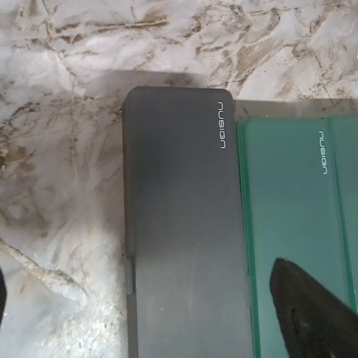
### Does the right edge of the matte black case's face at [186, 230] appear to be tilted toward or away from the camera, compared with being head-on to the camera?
Away.

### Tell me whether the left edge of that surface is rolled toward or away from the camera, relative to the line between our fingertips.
Toward.

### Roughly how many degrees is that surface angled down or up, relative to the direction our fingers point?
Up by 36 degrees.

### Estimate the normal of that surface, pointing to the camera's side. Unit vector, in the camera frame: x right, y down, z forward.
[0.38, 0.03, -0.92]

